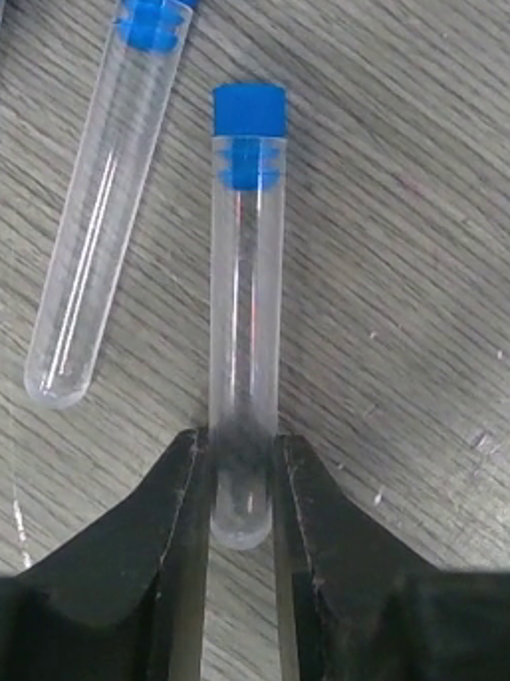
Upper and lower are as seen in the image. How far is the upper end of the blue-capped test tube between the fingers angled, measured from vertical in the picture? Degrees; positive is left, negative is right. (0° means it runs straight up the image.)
-1
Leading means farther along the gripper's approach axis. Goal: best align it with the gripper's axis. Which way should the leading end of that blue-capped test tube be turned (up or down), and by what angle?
turn it 54° down
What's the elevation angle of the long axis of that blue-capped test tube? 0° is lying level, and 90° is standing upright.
4°
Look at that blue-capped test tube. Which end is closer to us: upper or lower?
upper
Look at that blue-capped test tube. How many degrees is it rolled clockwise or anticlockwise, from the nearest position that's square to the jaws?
2° clockwise
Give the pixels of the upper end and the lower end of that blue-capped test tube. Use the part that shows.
(250, 83) and (239, 549)
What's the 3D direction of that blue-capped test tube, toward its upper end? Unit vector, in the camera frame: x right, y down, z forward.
x=0.03, y=-0.97, z=-0.22
